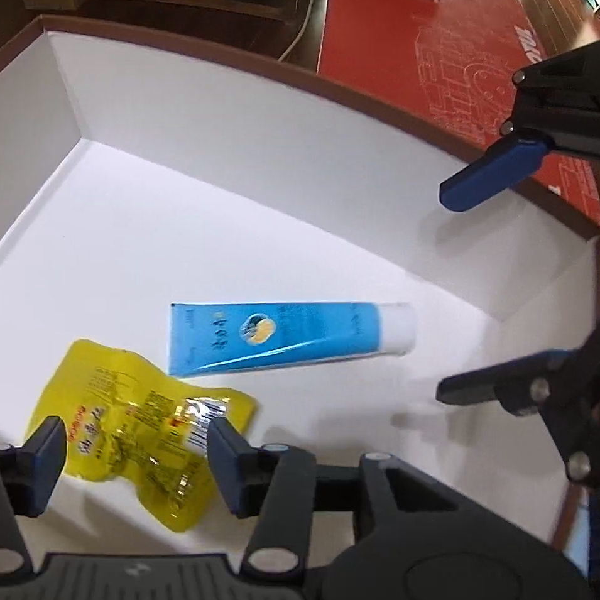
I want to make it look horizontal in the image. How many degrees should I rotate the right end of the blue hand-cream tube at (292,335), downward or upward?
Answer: turn it down by 4°
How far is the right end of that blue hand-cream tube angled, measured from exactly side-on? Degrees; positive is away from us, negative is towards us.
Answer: 3
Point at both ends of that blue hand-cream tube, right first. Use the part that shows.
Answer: (417,325) and (166,343)
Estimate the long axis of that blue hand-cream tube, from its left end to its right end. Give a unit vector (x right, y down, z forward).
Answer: [1.00, -0.08, 0.06]
